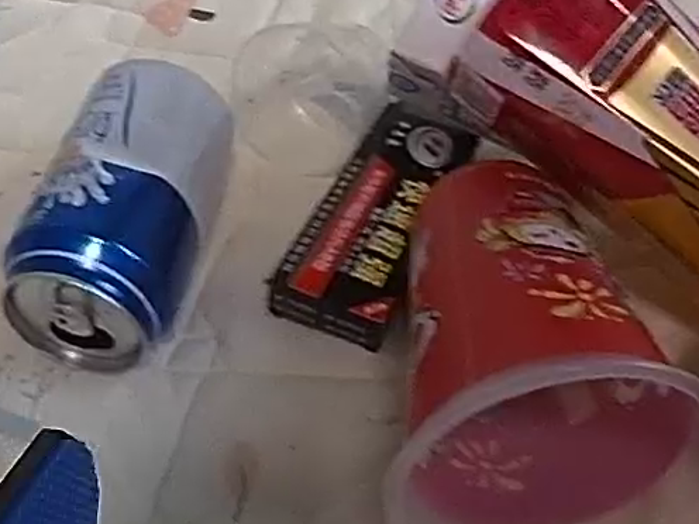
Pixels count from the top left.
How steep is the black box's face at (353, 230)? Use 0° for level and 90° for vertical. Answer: 7 deg
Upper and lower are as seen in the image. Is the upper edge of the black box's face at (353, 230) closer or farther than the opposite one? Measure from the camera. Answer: farther
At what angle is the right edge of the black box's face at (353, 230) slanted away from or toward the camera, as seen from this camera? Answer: 2 deg away
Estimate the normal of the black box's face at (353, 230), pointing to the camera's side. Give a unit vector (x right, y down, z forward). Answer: [0.02, -0.65, -0.76]
